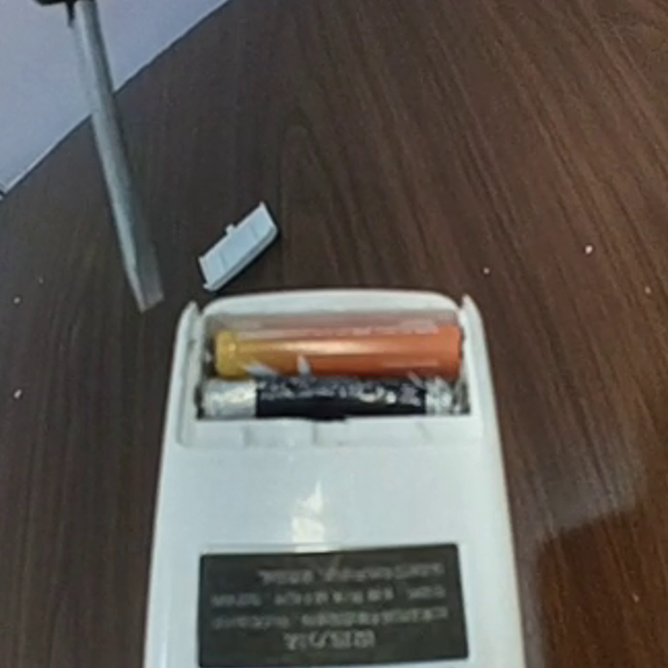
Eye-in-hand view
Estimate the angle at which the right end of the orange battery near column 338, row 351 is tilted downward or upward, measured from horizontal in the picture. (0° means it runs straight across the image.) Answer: upward by 1 degree
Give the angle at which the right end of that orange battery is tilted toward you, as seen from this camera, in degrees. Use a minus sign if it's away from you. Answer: 0
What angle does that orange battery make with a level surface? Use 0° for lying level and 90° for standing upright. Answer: 34 degrees
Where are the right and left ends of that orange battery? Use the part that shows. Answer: column 460, row 350 and column 215, row 352
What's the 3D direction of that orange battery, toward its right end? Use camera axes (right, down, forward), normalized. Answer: [1.00, -0.01, -0.01]
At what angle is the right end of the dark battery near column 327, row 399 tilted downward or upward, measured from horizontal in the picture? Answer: downward by 1 degree
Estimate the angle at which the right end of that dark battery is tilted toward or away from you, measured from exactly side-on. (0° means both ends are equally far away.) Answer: toward me by 2 degrees
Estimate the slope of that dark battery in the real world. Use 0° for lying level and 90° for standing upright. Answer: 34 degrees
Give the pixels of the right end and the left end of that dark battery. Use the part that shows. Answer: column 454, row 400 and column 200, row 397
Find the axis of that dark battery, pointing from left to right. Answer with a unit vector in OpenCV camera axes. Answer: [1.00, 0.01, -0.03]
